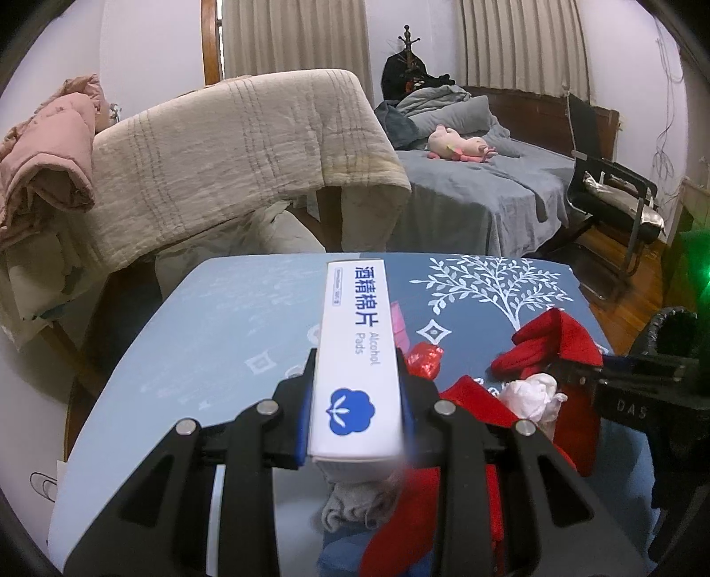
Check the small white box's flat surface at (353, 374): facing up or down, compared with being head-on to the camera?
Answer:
Up
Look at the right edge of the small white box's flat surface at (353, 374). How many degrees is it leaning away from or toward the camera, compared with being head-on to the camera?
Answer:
Toward by 4 degrees
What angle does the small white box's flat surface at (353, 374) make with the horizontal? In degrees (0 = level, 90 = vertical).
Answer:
4 degrees
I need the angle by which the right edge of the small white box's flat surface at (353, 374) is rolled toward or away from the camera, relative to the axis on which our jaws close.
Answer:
Toward by 4 degrees
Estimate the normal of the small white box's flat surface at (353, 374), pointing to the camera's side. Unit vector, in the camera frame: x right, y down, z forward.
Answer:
[-0.05, -0.75, -0.66]
